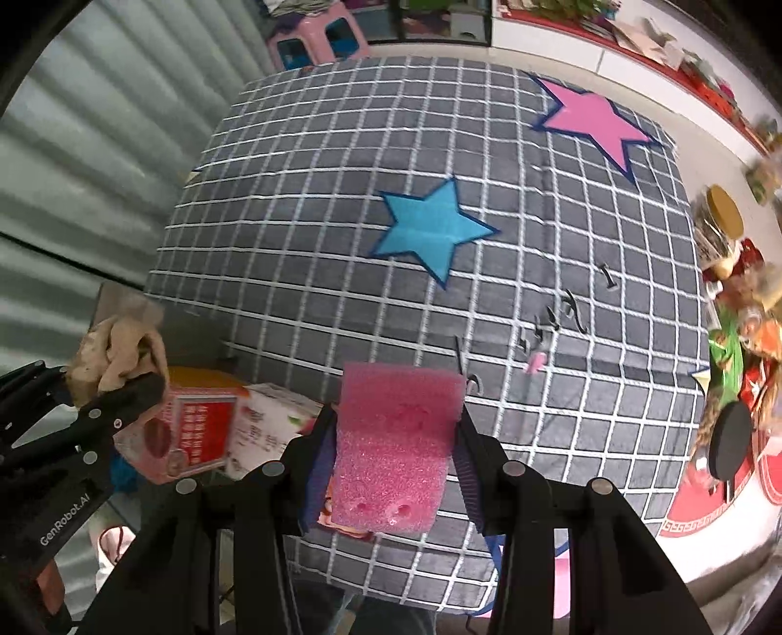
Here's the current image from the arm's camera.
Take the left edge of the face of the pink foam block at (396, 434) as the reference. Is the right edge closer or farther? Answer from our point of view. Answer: Closer
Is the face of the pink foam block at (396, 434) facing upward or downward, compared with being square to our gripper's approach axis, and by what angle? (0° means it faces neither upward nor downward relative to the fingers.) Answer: Up by 15 deg
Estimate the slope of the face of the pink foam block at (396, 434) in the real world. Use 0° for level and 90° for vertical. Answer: 8 deg
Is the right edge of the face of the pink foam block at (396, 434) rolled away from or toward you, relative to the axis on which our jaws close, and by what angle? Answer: Toward by 8 deg
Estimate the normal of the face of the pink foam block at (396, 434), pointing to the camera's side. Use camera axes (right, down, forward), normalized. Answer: x=-0.15, y=-0.06, z=-0.99
